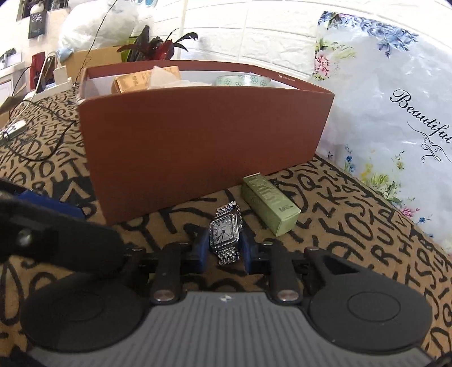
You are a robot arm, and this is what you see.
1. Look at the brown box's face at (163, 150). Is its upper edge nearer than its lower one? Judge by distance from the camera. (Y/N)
Y
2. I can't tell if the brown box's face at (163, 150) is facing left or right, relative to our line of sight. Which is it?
right
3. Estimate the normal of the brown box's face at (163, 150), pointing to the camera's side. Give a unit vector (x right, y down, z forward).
(0.50, 0.62, -0.60)
